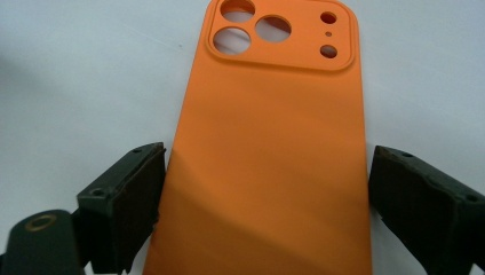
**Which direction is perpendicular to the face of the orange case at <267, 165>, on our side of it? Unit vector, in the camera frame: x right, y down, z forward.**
[-0.02, -0.35, -0.94]

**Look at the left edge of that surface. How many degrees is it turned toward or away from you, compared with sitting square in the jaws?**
Away by 1 deg

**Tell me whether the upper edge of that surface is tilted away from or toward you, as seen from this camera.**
Away

